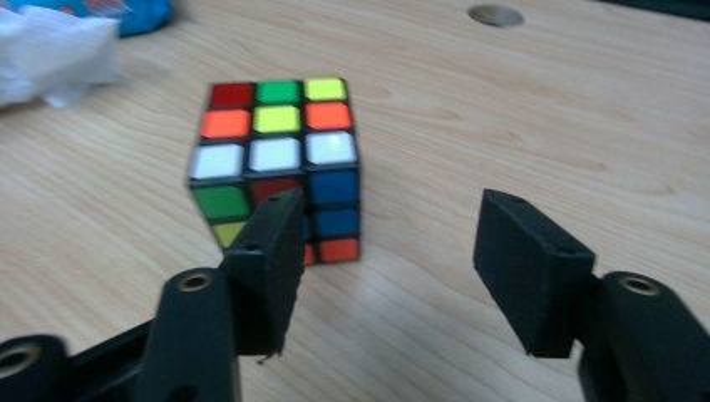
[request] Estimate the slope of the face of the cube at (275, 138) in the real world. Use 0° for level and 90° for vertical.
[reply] 2°
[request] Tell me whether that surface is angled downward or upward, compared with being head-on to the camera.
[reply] up
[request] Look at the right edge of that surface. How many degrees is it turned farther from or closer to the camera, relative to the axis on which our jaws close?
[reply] 0°
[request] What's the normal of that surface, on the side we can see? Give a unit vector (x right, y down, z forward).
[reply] x=0.01, y=-0.63, z=-0.78
